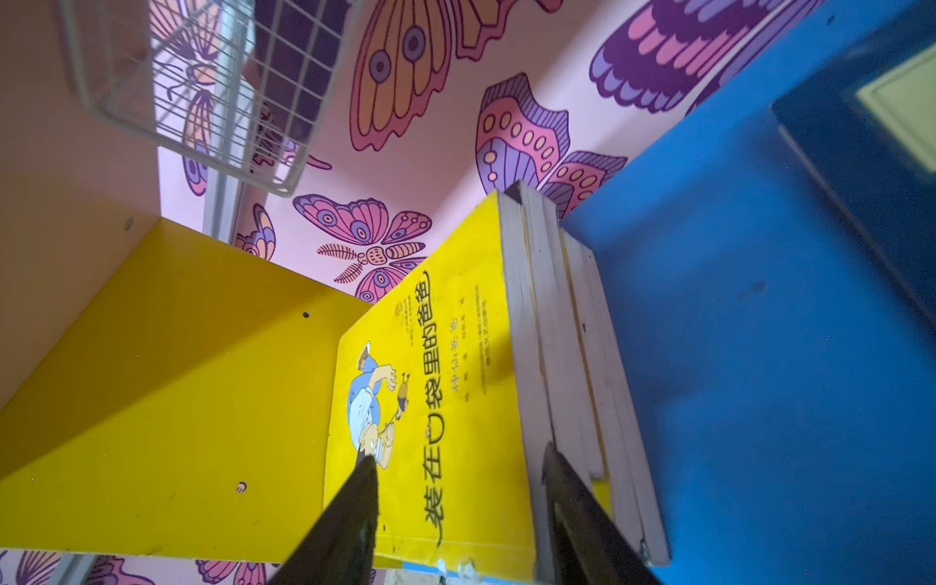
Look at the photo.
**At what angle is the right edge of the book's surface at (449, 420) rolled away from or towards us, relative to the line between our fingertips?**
Towards us by 55 deg

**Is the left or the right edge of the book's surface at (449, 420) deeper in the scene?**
The left edge

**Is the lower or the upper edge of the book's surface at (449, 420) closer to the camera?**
The lower edge

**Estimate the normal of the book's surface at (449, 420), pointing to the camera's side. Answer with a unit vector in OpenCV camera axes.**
[-0.80, -0.27, -0.54]

